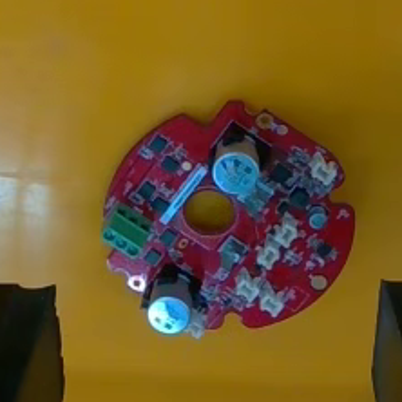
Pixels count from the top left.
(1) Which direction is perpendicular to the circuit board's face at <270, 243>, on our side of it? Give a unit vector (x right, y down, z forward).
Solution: x=-0.09, y=0.52, z=-0.85
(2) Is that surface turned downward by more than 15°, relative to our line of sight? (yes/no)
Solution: yes
